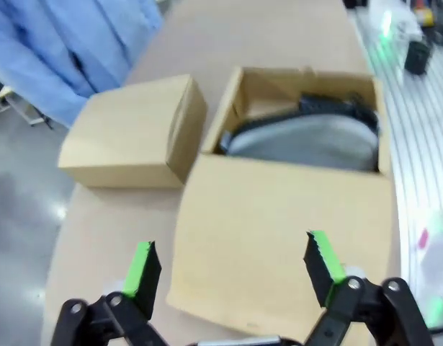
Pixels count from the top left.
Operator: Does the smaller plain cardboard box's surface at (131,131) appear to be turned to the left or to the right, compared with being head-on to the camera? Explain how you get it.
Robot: Normal (right, down, forward): [-0.25, -0.46, -0.85]
Result: to the left
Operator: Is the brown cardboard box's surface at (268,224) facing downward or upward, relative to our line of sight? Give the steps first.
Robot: Normal (right, down, forward): [-0.30, -0.42, -0.86]
Result: upward
